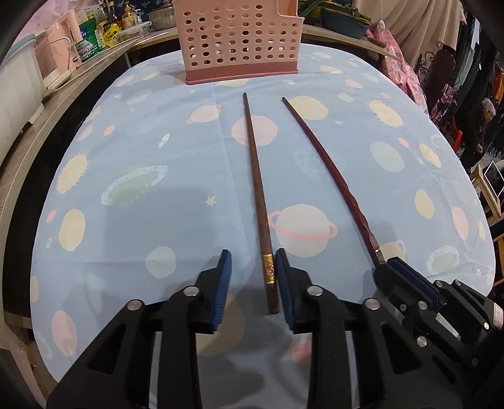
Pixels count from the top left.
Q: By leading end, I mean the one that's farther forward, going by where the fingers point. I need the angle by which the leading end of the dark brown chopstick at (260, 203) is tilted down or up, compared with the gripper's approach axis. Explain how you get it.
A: Ends: upper (244, 92); lower (274, 314)
Axis, lower to upper (right, down, forward): x=-0.10, y=-0.88, z=0.47
Fingers: x=-0.01, y=-0.27, z=0.96
Result: Up by 46 deg
